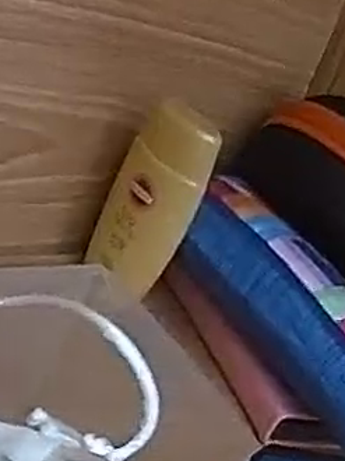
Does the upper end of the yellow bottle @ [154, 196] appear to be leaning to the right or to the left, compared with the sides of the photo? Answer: To the right.
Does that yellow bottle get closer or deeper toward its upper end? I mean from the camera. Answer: Closer.
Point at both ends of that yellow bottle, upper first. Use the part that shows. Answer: [194, 109] and [111, 282]
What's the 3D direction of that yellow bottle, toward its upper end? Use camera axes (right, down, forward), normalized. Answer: (0.45, -0.82, -0.35)
